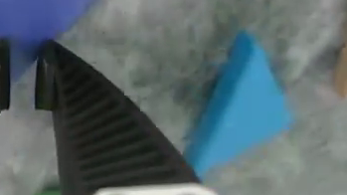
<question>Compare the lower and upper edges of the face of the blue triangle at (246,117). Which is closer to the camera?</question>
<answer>The upper edge</answer>
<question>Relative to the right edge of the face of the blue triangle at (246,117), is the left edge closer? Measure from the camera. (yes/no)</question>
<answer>Yes</answer>
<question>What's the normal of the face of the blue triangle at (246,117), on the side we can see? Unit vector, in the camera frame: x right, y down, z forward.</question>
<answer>x=0.34, y=0.58, z=-0.74</answer>
